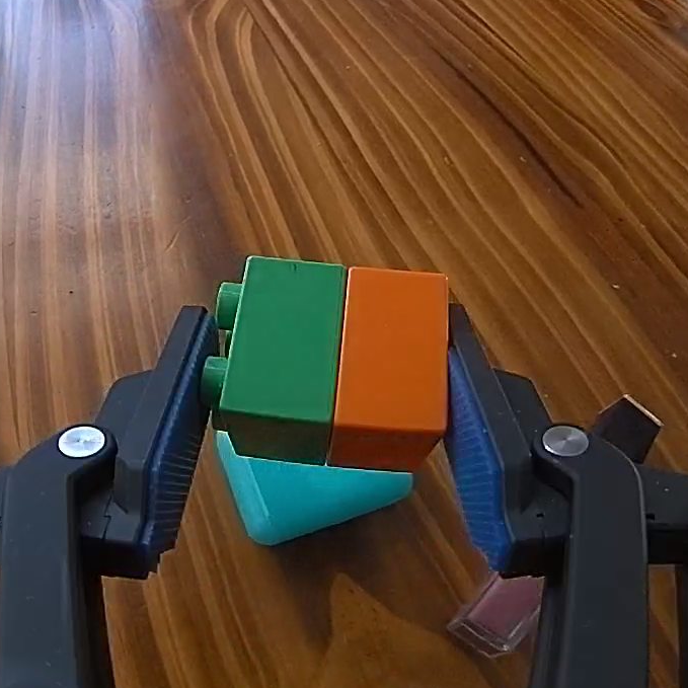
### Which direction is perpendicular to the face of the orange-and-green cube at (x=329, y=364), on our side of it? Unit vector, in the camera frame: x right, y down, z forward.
(0.08, -0.46, -0.89)

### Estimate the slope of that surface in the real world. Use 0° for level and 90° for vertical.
5°

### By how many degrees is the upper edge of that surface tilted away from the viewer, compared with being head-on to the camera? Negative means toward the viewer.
25

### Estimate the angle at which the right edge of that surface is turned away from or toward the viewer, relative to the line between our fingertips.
1° away

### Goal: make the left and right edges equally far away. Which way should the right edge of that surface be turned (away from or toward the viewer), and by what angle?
turn it 4° toward the viewer

